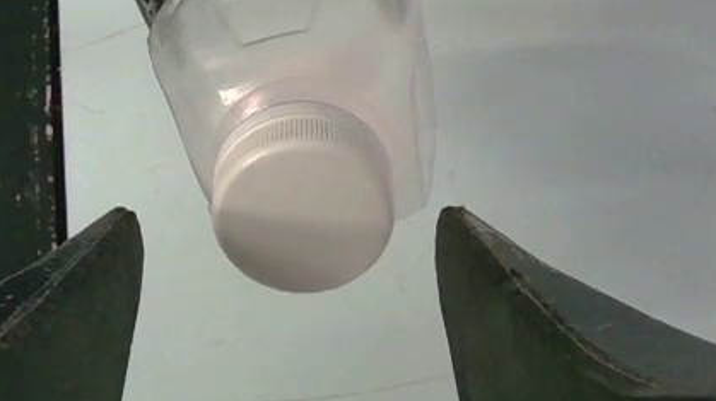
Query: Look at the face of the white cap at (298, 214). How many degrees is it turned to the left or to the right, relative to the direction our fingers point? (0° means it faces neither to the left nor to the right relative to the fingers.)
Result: To the left by 2°.
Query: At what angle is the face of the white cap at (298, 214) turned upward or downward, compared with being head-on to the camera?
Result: Downward by 28°.
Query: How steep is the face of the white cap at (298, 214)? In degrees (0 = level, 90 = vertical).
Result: 47°.
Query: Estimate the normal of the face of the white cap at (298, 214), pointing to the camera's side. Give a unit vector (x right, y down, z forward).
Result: x=0.04, y=0.45, z=-0.89
